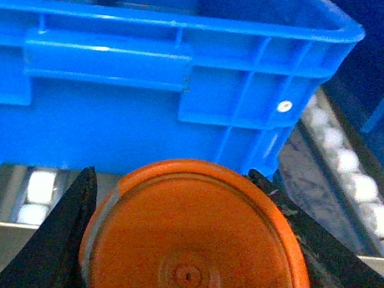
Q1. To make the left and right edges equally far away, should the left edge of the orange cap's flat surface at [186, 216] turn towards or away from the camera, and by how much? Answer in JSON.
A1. {"turn": "away", "degrees": 10}

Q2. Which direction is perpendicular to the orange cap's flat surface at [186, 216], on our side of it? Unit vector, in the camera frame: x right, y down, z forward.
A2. (0.19, -0.25, -0.95)

